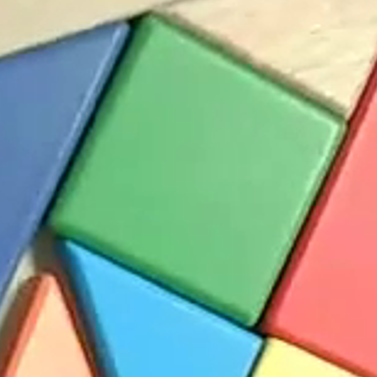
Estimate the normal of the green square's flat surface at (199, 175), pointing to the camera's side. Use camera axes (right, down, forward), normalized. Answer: [0.30, -0.14, -0.95]
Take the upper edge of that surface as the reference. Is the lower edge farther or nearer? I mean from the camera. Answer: Nearer
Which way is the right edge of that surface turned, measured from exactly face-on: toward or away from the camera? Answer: Away from the camera
